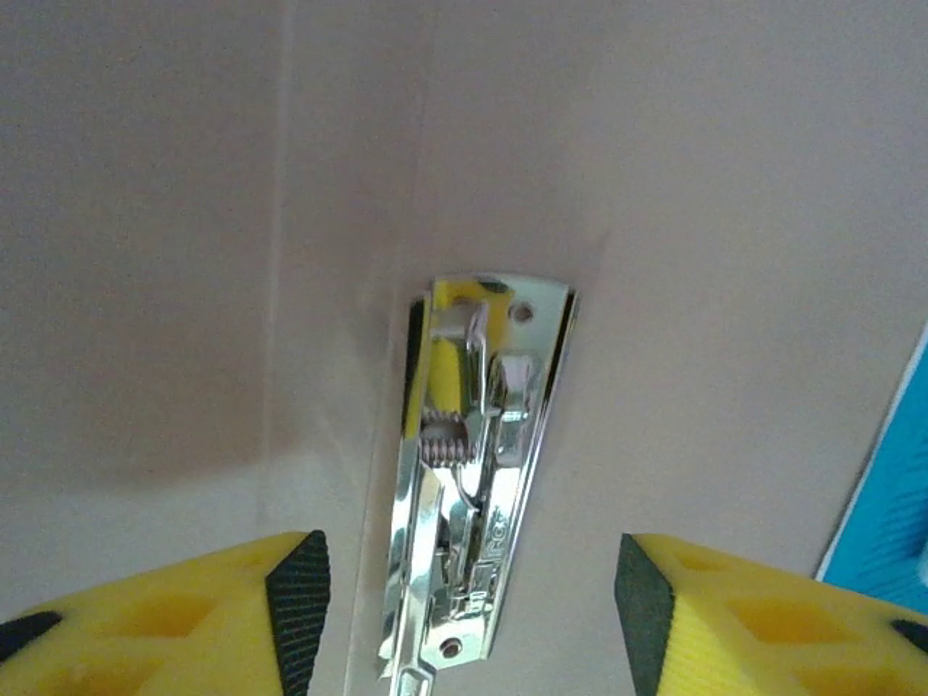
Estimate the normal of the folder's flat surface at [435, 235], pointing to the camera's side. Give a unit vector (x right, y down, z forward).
x=0.38, y=0.40, z=-0.83
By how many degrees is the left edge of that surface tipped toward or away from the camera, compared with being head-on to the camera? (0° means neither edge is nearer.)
Toward the camera by 20°
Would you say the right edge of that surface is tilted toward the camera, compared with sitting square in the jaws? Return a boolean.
False
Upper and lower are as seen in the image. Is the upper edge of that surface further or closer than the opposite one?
Closer
